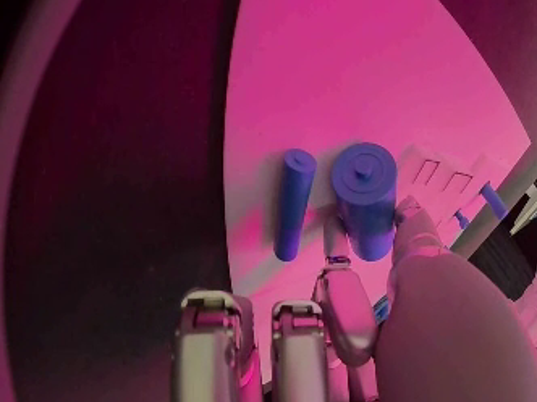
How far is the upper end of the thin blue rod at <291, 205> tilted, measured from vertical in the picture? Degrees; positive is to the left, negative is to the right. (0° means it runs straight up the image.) -10
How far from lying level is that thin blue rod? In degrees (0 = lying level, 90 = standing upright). 2 degrees
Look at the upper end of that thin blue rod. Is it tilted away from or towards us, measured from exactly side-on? towards
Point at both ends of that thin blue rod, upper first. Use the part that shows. <302, 150> and <283, 260>
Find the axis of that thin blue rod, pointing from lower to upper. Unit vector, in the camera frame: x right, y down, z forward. (0.08, -0.76, -0.65)
